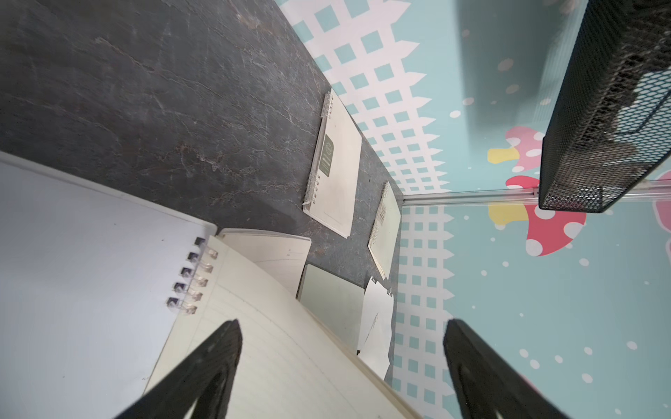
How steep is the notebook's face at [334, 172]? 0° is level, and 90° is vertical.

3 degrees.

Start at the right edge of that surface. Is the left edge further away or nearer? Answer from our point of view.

Nearer.

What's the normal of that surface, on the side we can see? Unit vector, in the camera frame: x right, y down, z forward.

[0.88, 0.00, -0.48]

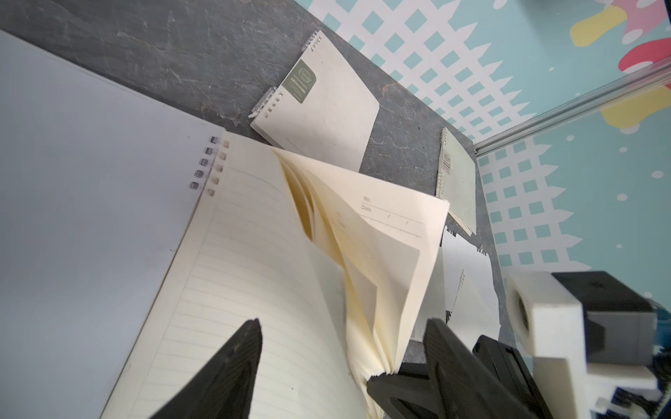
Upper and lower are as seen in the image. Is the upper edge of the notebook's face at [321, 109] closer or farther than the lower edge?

Farther.

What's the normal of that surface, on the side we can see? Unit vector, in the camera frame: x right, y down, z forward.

[0.60, -0.18, -0.78]

